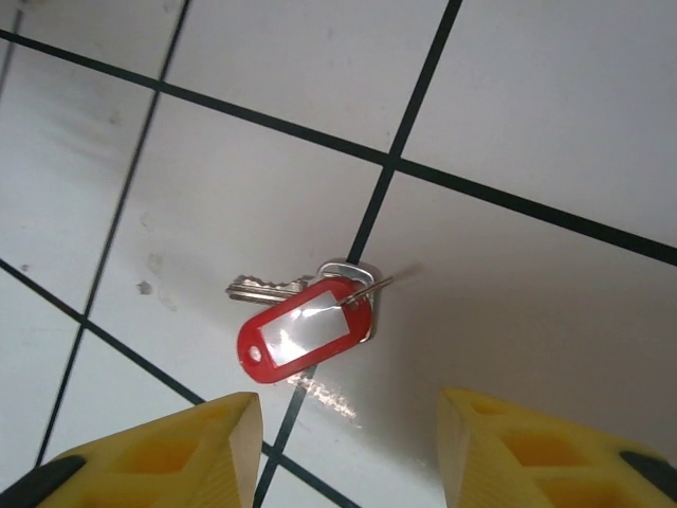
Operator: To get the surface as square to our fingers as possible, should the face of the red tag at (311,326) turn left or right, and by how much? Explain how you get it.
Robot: Normal (right, down, forward): [-0.40, -0.05, -0.91]
Fingers: [0.00, -0.44, 0.90]
Result: turn it 26° right
